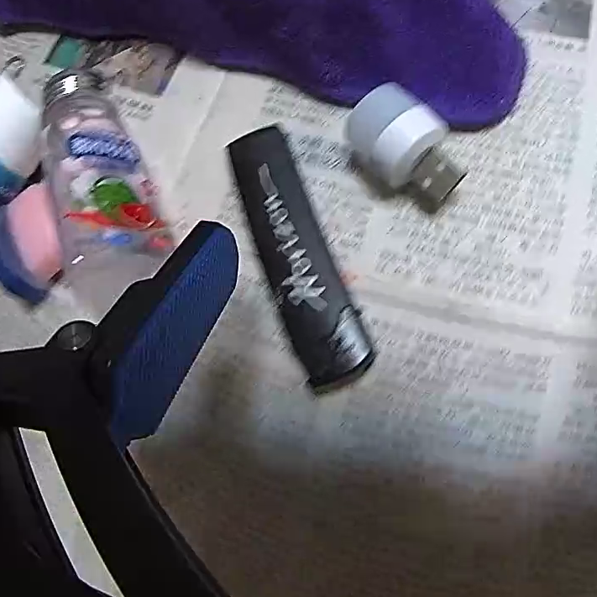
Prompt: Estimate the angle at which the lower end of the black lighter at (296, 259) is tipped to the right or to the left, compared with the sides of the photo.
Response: 22 degrees to the right

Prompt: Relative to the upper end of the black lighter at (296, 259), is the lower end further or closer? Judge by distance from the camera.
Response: closer

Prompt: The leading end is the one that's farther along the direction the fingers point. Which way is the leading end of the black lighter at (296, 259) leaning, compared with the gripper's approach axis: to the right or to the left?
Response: to the left

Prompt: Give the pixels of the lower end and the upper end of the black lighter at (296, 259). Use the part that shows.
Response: (350, 383) and (251, 131)

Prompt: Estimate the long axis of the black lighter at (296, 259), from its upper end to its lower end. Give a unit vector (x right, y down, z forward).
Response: x=0.34, y=0.90, z=-0.26

